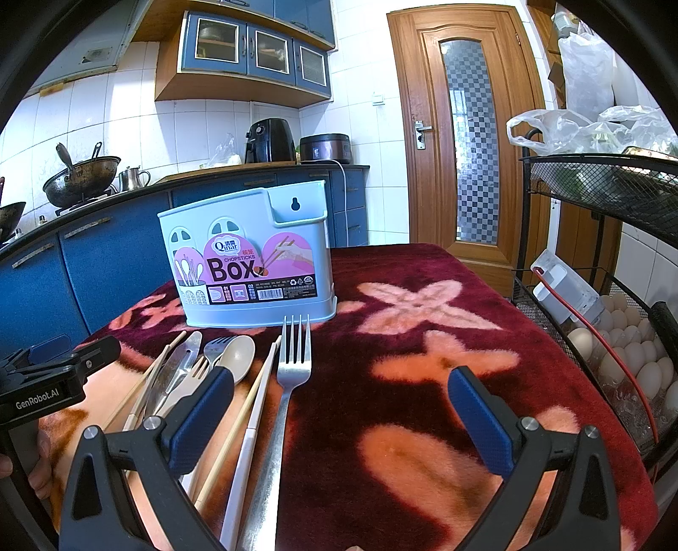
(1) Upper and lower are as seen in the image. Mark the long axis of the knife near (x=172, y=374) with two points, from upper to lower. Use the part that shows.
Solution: (x=200, y=332) and (x=146, y=417)
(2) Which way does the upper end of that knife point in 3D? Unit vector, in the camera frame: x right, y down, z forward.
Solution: x=-0.01, y=-0.37, z=0.93
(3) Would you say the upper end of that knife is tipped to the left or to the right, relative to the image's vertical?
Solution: to the right
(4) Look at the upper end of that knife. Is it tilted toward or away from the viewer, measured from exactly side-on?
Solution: away from the viewer
